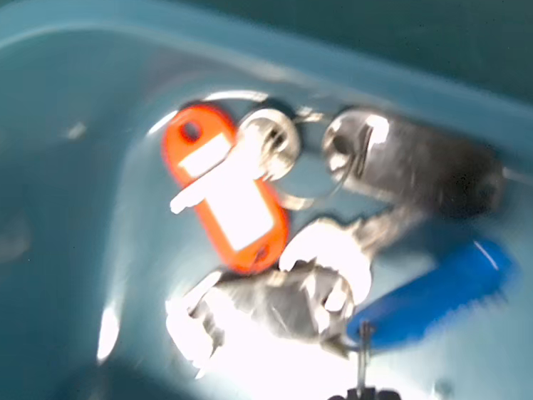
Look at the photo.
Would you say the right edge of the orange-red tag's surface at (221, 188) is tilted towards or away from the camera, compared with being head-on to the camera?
Towards the camera.
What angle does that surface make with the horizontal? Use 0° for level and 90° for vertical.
3°.
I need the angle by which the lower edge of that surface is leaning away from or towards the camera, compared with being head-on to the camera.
Away from the camera by 8°.
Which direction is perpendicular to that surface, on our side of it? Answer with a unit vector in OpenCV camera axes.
(-0.29, 0.16, -0.94)
